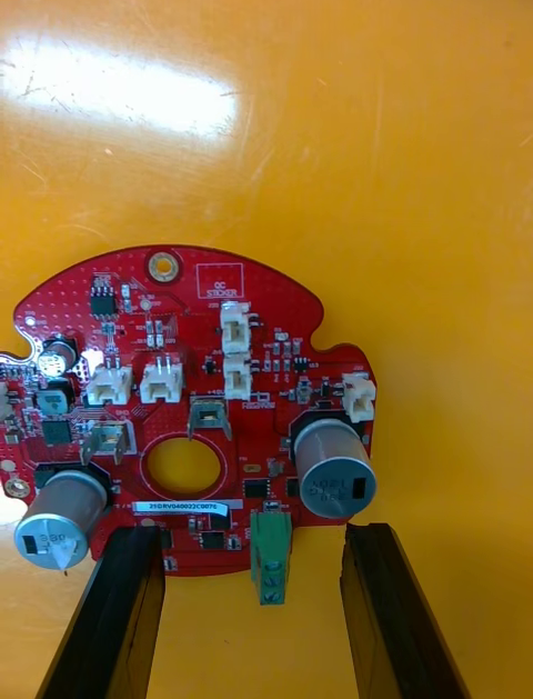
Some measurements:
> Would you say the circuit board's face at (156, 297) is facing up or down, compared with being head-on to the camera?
Down
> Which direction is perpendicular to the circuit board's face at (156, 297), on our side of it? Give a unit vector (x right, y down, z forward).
[0.06, 0.38, -0.92]
